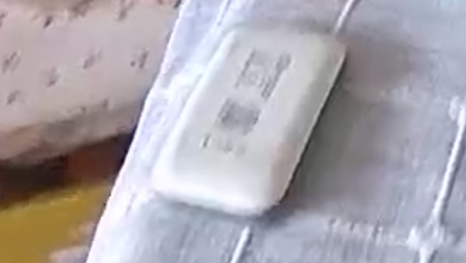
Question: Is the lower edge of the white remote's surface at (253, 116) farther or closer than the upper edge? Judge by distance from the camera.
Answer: Closer.

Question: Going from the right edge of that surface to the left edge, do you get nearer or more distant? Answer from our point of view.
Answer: More distant.

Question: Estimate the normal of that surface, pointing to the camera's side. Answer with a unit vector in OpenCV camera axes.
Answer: (-0.19, -0.69, -0.70)

